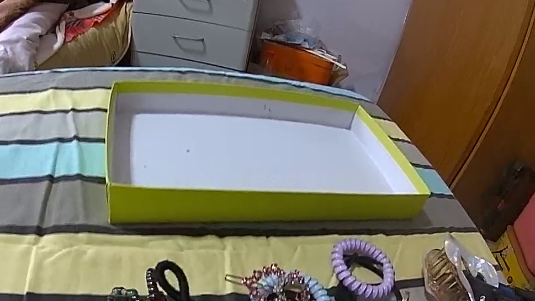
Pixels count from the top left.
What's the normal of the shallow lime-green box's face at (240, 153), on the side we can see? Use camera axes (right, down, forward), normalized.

[0.29, -0.79, -0.54]

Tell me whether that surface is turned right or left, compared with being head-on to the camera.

right

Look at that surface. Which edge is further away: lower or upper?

the upper edge

